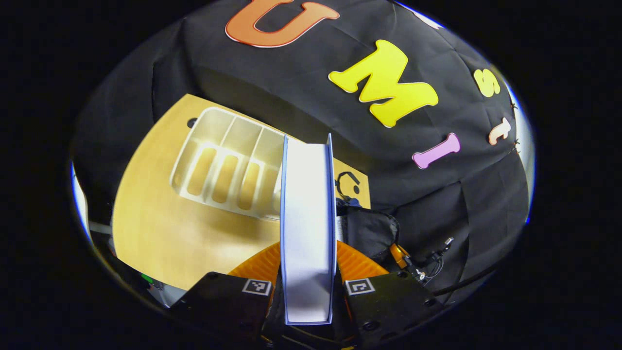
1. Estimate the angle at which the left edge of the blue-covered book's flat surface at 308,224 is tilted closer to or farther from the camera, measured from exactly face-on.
0°.
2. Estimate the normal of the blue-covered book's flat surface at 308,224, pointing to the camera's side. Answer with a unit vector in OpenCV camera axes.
(0.02, -0.32, -0.95)
